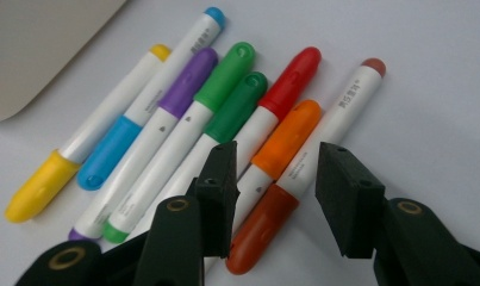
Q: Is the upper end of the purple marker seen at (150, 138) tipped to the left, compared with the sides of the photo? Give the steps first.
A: Ends: upper (214, 50); lower (75, 241)
Result: No.
